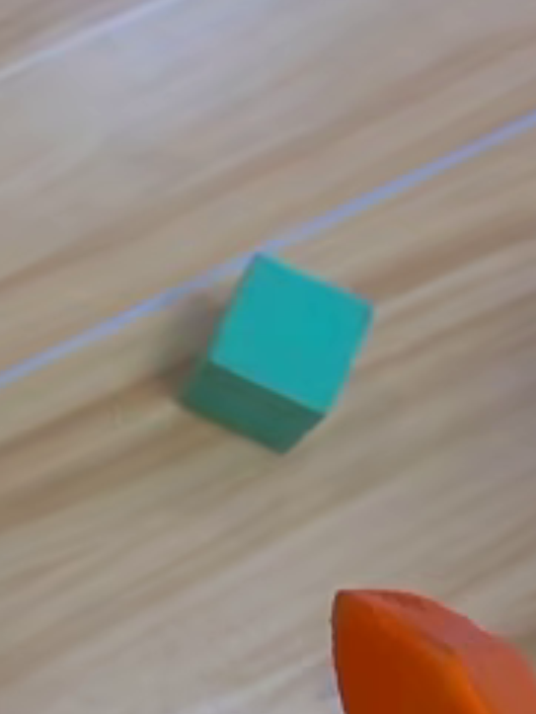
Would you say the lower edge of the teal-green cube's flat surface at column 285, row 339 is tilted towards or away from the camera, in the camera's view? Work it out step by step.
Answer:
Normal (right, down, forward): (0.26, -0.36, -0.90)
Result: towards the camera
